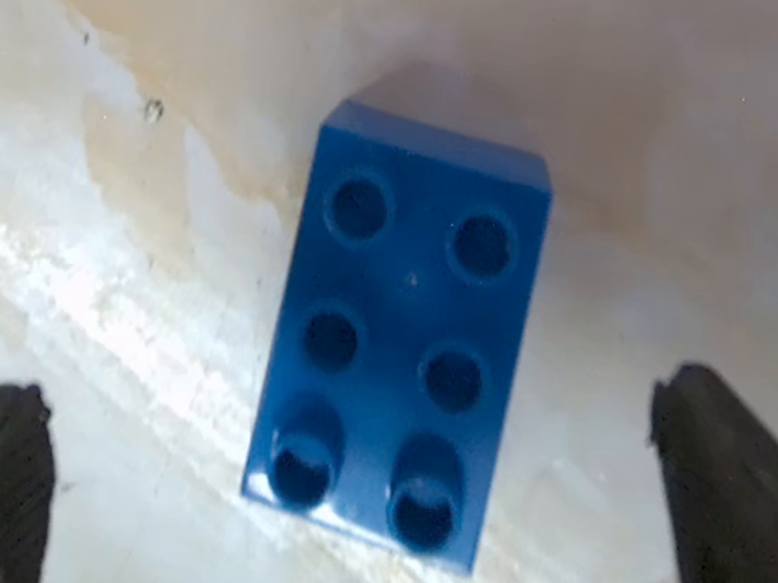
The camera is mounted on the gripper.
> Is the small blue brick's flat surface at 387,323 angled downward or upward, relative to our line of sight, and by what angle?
down by 16 degrees
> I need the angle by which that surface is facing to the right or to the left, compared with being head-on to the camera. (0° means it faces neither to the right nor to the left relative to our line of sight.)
left by 3 degrees
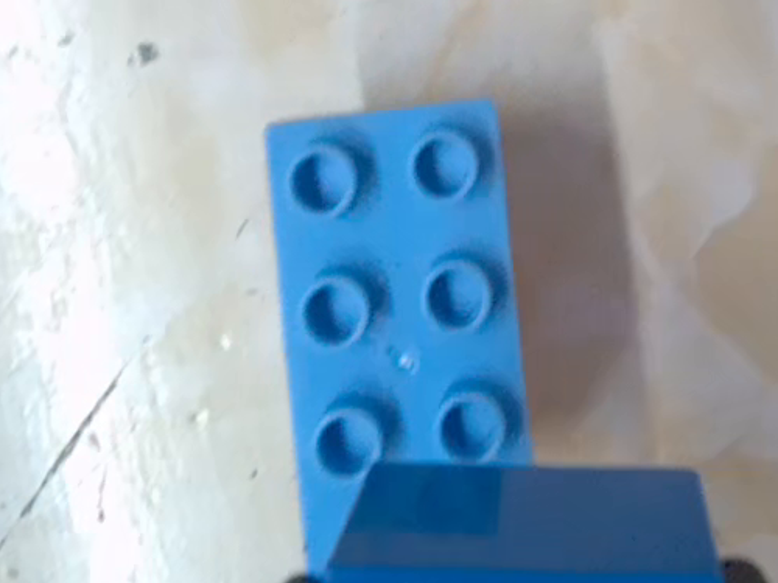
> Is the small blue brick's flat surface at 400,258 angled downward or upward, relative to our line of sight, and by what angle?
down by 6 degrees
